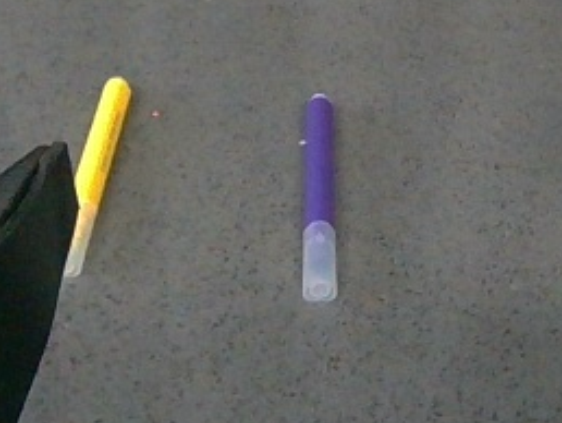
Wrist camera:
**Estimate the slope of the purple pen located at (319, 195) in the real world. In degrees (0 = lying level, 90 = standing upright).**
0 degrees

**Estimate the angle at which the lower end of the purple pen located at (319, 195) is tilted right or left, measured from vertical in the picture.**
0 degrees

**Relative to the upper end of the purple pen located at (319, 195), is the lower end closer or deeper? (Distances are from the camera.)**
Closer

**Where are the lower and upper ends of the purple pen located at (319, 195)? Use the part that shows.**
(319, 299) and (319, 94)

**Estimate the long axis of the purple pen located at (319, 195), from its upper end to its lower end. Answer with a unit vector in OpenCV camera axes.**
x=-0.03, y=0.70, z=-0.71

